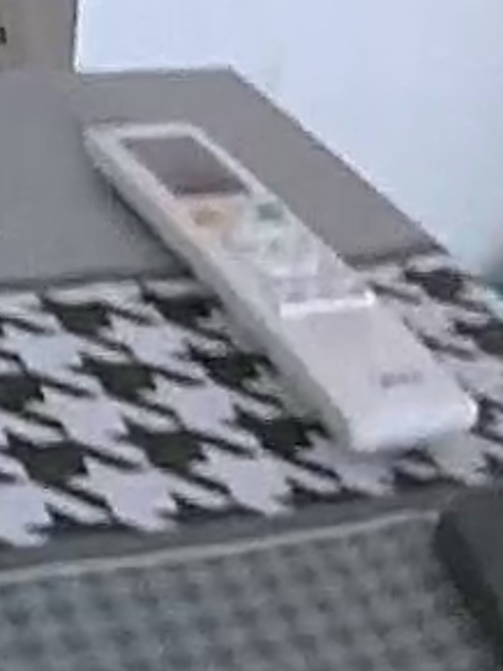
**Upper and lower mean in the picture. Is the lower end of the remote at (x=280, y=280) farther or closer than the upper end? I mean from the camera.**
closer

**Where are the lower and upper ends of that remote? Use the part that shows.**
(x=441, y=461) and (x=108, y=108)

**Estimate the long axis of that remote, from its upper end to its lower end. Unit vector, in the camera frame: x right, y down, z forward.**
[0.48, 0.52, -0.70]

